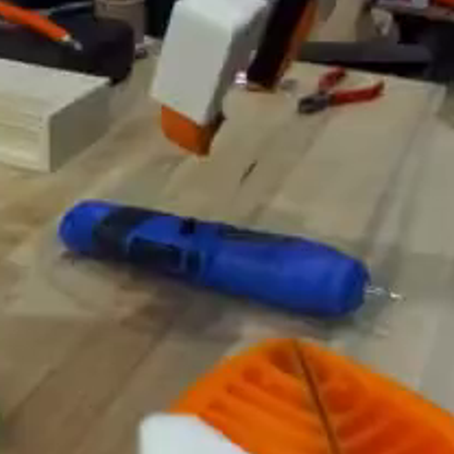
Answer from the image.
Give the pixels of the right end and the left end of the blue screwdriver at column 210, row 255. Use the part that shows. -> column 367, row 290 and column 61, row 221
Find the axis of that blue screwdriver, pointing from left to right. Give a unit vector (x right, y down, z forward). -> (0.93, 0.20, -0.30)
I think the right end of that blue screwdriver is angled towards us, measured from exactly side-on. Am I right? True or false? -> true
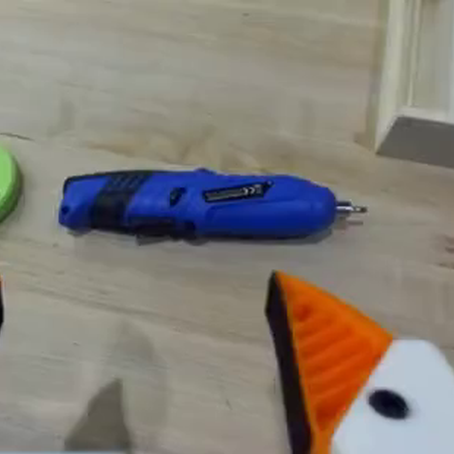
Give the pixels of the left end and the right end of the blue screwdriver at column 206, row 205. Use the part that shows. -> column 59, row 199 and column 366, row 211
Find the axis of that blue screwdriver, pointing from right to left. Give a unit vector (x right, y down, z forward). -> (-1.00, -0.05, -0.06)
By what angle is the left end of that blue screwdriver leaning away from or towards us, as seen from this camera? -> 1 deg towards us
